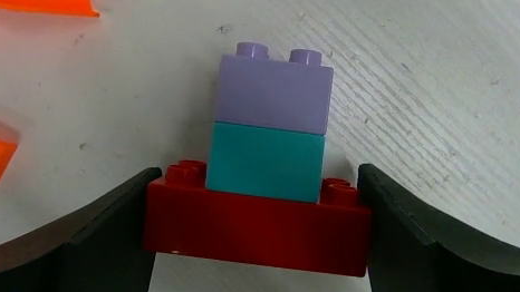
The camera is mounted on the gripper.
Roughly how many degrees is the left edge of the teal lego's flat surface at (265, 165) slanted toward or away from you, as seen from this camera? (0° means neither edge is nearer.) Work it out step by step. Normal (right, down, forward): (-0.03, 0.02, -1.00)
Result: Away by 1°.
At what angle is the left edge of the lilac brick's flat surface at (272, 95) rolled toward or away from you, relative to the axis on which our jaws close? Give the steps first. Normal (right, down, forward): (-0.02, 0.02, -1.00)
Line between the fingertips: (1.00, -0.01, -0.05)
Result: Toward by 2°.
